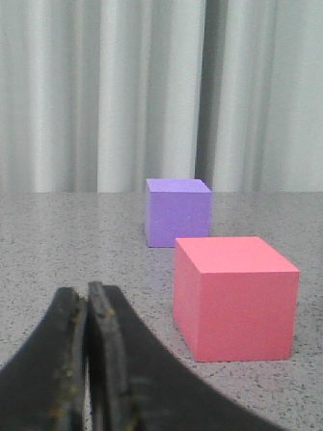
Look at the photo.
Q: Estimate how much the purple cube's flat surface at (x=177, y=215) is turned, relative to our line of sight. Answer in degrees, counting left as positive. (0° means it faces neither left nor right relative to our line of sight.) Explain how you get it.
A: Normal (right, down, forward): x=0.11, y=0.31, z=-0.94
Result: -9
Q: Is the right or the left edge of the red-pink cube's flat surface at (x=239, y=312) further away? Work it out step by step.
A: Normal (right, down, forward): x=0.18, y=0.31, z=-0.93
Result: Right
